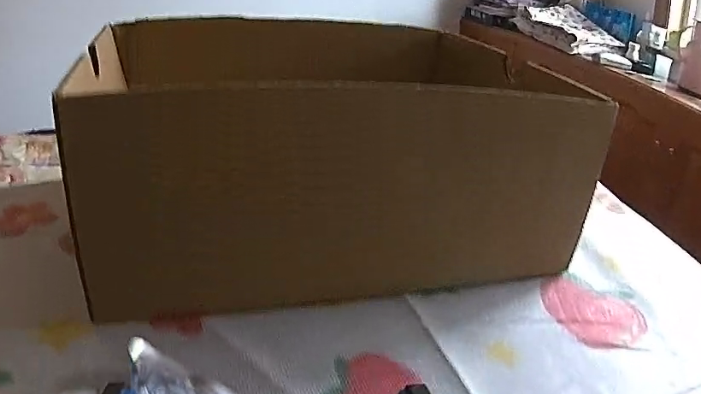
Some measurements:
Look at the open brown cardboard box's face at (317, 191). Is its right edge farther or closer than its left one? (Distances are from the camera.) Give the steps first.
Normal (right, down, forward): x=0.32, y=0.48, z=-0.82
Result: farther
